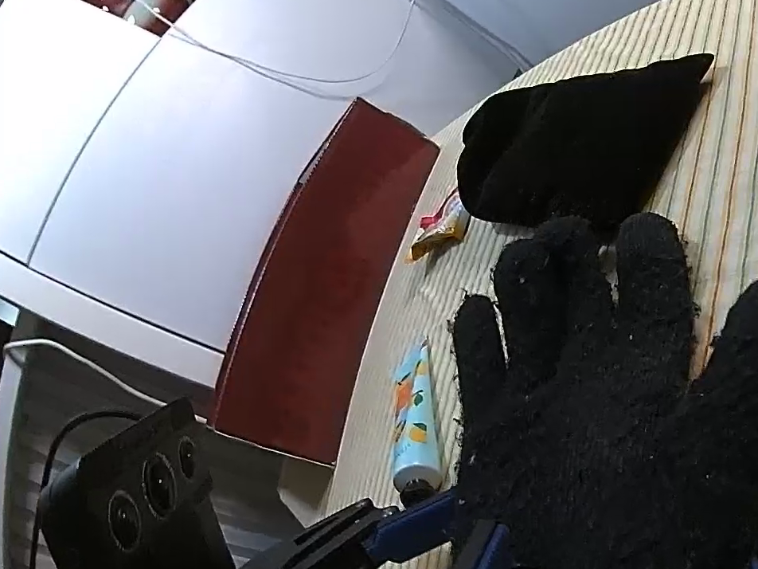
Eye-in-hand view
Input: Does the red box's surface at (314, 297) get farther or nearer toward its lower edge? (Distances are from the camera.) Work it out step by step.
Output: Normal (right, down, forward): (0.40, -0.22, -0.89)
Result: nearer
